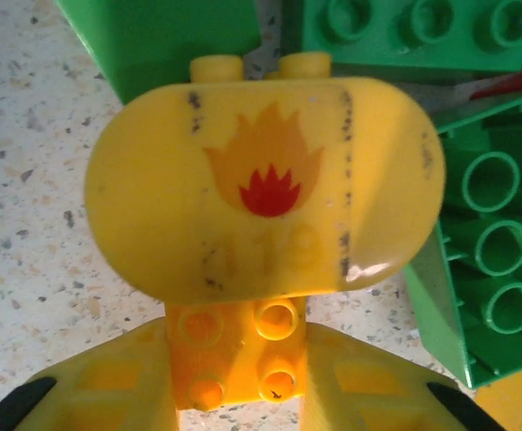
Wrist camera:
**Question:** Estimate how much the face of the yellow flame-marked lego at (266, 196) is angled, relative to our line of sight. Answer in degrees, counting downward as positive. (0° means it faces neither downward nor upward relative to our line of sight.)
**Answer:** 9

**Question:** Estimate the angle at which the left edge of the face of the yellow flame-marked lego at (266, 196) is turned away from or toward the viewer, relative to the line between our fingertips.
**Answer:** toward the viewer by 7°

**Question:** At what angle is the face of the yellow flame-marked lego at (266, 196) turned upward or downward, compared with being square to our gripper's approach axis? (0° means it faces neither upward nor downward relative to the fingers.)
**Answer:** upward by 15°

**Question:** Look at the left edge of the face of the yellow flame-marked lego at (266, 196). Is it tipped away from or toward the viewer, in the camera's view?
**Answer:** toward the viewer

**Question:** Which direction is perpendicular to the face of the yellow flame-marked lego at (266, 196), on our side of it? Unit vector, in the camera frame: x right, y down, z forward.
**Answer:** x=0.18, y=0.21, z=-0.96

